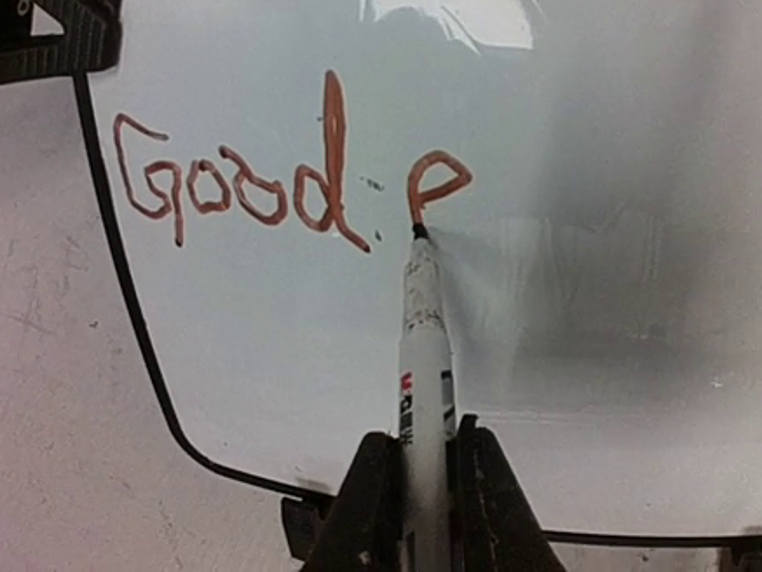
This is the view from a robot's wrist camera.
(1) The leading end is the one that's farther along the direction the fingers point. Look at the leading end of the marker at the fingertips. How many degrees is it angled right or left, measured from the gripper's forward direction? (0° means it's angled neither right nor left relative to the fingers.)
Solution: left by 1 degree
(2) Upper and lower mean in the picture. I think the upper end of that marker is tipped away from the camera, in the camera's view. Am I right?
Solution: yes
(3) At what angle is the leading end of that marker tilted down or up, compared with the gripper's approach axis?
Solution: down by 3 degrees
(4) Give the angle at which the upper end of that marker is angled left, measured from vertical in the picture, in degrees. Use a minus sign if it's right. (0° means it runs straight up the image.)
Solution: 1
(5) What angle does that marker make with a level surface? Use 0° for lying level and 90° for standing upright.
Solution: 28 degrees
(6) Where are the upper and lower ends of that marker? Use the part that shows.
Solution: (422, 224) and (428, 571)
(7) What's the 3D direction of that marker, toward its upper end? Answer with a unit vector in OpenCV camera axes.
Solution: (0.05, -0.58, 0.81)
